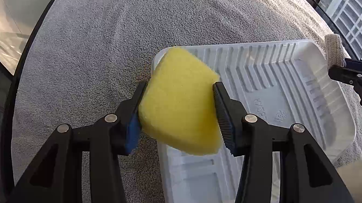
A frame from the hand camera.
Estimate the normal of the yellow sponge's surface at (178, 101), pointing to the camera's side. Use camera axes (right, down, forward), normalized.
x=0.38, y=-0.35, z=-0.86
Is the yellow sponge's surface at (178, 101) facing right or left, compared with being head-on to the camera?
Right.
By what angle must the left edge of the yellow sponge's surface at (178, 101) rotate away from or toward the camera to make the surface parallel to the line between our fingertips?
Turn it away from the camera by 21°.
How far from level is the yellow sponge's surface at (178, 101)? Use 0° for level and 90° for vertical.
17°.
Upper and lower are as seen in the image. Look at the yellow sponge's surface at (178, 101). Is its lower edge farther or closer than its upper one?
Closer.
